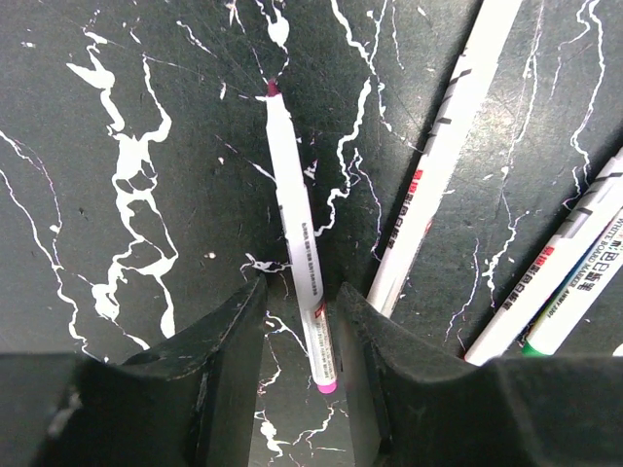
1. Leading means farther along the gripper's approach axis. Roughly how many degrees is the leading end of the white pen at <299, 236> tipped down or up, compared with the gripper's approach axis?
69° up
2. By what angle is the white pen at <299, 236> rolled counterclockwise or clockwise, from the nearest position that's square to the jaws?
9° counterclockwise
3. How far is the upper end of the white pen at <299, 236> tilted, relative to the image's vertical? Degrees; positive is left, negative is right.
10
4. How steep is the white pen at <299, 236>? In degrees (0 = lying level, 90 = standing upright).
3°
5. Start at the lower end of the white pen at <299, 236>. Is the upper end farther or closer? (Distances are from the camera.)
Closer
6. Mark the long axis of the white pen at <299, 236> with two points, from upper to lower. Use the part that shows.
<271, 78> and <328, 393>
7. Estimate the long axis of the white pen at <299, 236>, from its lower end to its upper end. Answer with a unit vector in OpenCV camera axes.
[-0.14, -0.87, -0.47]
